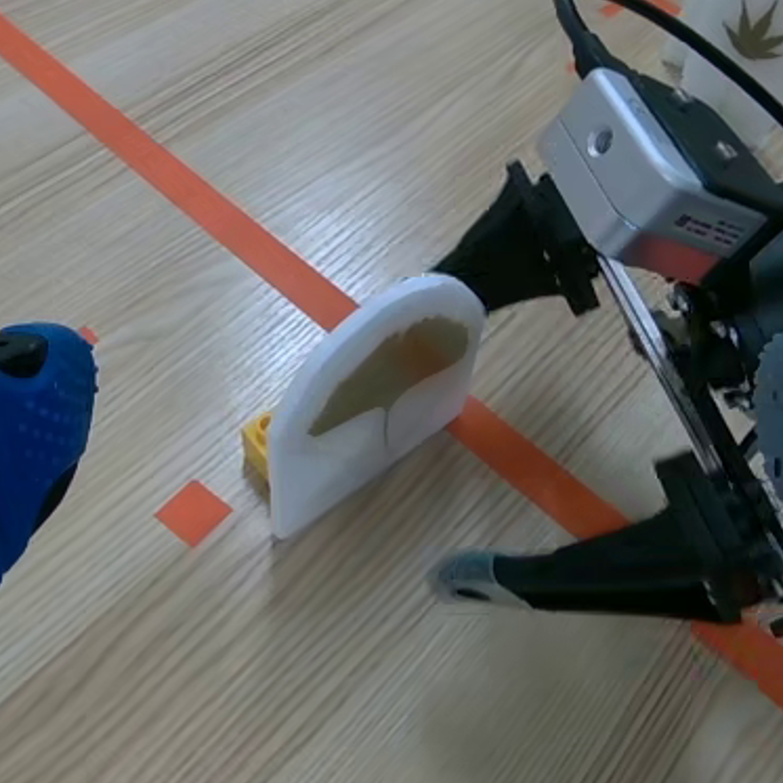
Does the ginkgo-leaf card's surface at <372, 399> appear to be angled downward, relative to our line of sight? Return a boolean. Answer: True
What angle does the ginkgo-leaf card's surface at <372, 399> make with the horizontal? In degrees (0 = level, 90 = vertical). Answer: 84°
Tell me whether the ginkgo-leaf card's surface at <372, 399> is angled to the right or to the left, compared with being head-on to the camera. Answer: Right
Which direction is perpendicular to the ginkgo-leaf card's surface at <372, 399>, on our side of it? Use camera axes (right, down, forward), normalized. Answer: [0.60, 0.66, -0.44]
